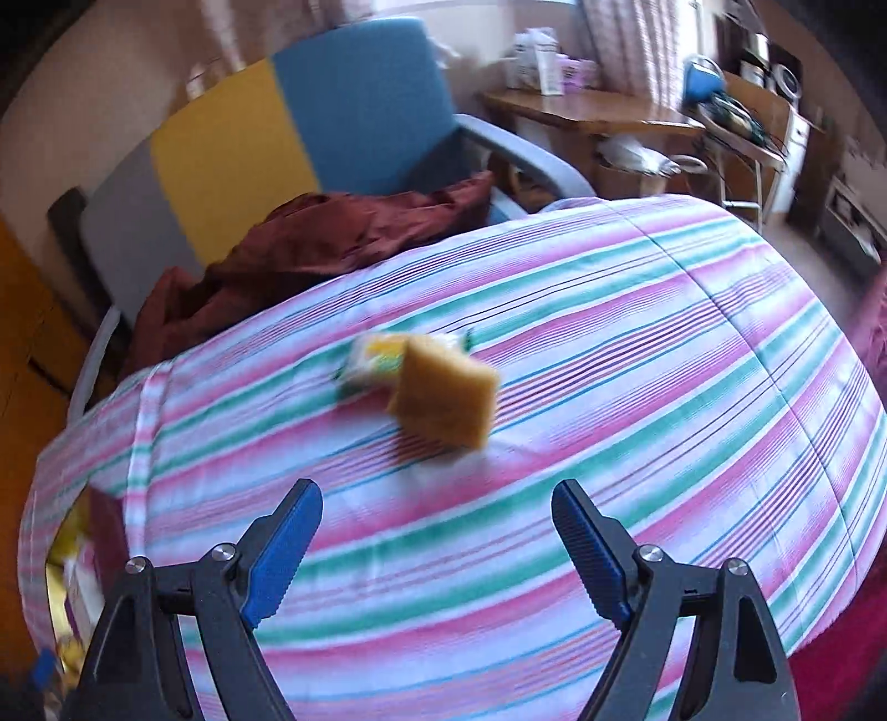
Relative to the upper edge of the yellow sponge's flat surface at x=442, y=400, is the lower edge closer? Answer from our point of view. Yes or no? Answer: No.
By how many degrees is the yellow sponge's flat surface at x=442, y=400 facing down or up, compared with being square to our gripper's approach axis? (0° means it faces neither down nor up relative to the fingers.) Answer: Down by 8 deg.
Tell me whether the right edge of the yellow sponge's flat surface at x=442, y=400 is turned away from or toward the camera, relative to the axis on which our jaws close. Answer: Toward.
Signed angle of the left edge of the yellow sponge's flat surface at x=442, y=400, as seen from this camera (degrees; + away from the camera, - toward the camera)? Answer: 22
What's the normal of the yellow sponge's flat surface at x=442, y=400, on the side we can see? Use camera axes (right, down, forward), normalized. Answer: x=-0.34, y=0.29, z=-0.90
